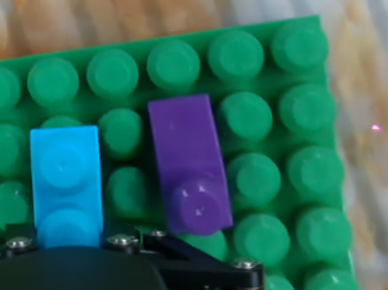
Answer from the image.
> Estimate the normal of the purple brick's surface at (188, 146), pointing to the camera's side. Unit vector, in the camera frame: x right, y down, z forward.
[0.02, -0.28, -0.96]
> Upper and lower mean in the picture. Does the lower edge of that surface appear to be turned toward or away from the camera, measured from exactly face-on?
toward the camera
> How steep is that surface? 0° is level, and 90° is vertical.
23 deg
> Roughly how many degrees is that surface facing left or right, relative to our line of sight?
1 deg right
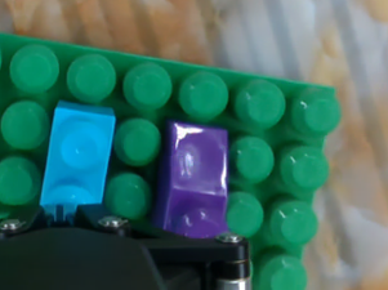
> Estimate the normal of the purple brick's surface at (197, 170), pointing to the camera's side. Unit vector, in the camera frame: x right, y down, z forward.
[0.26, -0.26, -0.93]
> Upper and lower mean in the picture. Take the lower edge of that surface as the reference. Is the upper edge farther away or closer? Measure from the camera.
farther away
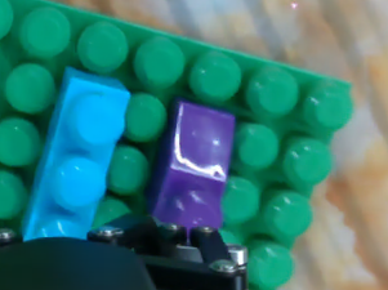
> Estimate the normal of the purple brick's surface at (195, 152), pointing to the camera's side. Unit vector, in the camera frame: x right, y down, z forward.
[0.38, -0.07, -0.92]
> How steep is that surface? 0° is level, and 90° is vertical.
20 deg
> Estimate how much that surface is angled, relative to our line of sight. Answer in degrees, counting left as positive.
-22
